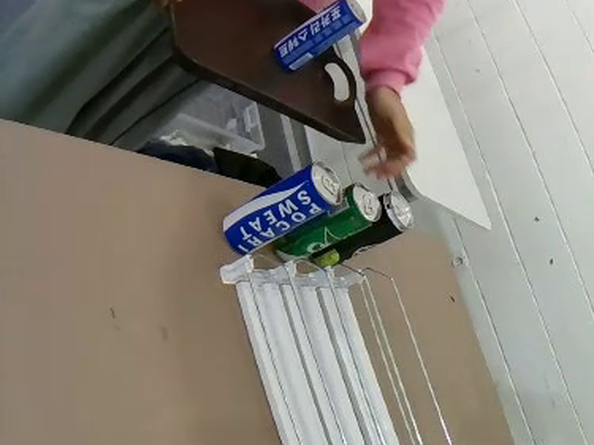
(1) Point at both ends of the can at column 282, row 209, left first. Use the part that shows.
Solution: column 226, row 240 and column 338, row 180
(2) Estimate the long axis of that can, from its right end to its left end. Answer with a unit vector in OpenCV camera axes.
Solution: x=-0.79, y=0.40, z=0.47
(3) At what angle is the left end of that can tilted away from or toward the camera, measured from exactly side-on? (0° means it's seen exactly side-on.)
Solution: 29 deg away from the camera
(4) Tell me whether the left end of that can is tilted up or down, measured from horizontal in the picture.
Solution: Down
